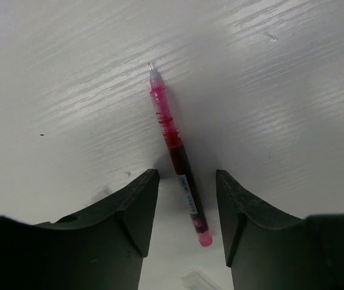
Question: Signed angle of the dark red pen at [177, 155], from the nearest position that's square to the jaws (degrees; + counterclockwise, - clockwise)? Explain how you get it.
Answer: Ends: upper [148, 63]; lower [207, 246]
Axis, lower to upper (right, down, forward): x=-0.30, y=-0.92, z=-0.25
Fingers: x=0.06, y=-0.77, z=0.64
Result: 18

